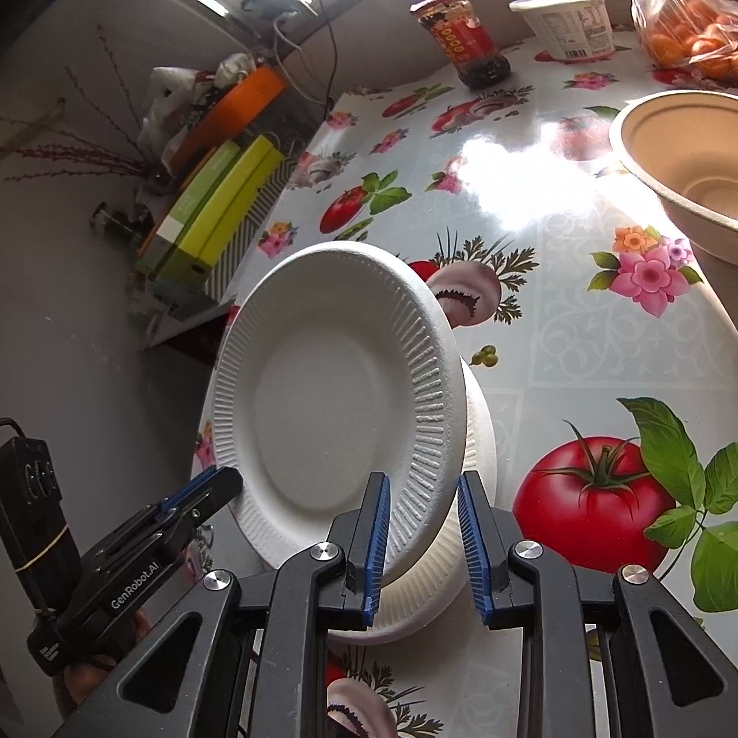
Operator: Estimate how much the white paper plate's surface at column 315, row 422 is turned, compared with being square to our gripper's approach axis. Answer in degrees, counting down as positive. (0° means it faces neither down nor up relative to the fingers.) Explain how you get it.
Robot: Normal (right, down, forward): [-0.59, -0.13, -0.80]
Fingers: [0.13, -0.19, 0.97]
Result: -20
